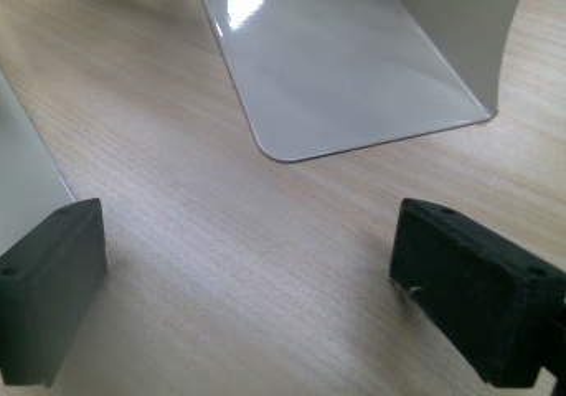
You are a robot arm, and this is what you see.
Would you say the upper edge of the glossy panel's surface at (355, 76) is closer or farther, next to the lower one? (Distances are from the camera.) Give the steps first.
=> Normal (right, down, forward): [0.16, -0.48, -0.86]
Result: farther
